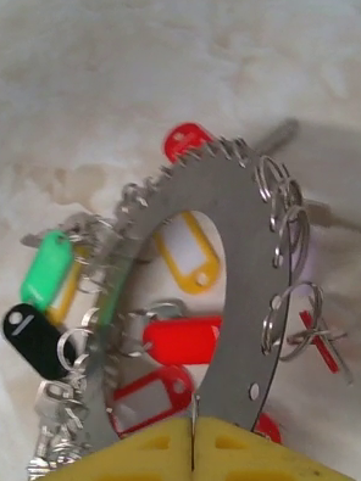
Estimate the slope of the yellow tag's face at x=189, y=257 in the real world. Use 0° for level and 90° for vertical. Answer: 1°
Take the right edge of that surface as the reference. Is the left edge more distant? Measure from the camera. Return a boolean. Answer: true
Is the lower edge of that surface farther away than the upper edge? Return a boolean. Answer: false
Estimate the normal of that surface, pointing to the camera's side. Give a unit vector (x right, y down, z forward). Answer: x=-0.46, y=-0.26, z=-0.85
